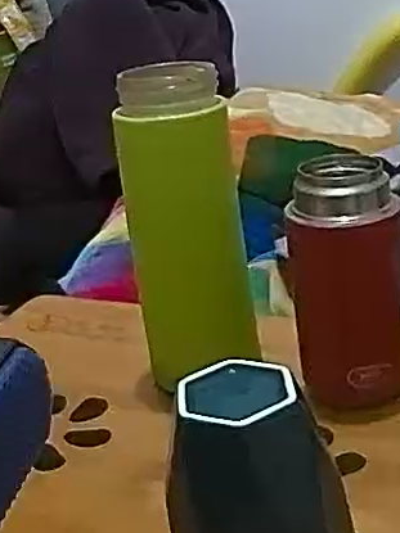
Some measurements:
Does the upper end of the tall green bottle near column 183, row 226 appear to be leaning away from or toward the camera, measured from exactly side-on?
Toward the camera.
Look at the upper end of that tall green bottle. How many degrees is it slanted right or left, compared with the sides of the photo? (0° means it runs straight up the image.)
Left by 7 degrees.
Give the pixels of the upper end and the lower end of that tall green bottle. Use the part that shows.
column 167, row 62 and column 205, row 388
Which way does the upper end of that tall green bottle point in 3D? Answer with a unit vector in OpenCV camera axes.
(-0.10, -0.92, -0.39)
